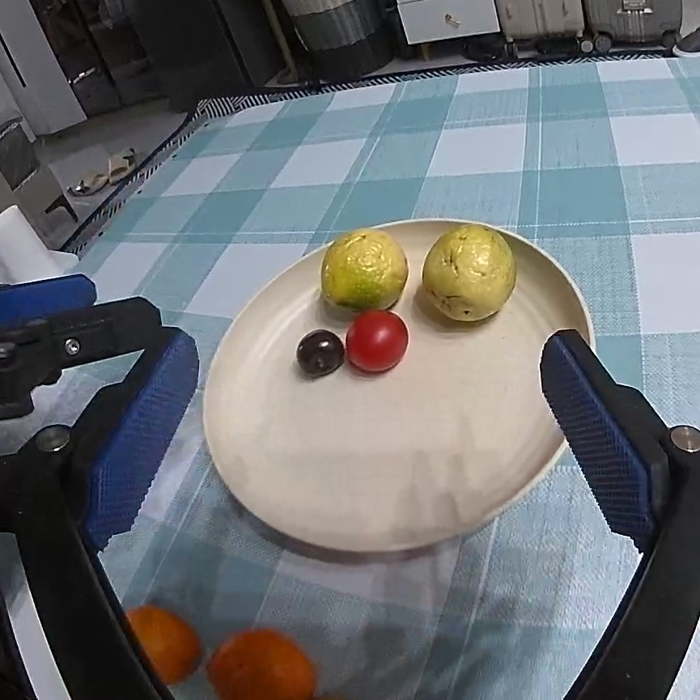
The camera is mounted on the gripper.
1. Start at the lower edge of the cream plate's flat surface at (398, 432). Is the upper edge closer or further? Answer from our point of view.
further
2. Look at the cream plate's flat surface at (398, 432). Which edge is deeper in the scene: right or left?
the left edge
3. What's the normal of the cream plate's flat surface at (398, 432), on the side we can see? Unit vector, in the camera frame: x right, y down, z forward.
x=-0.31, y=-0.59, z=-0.75
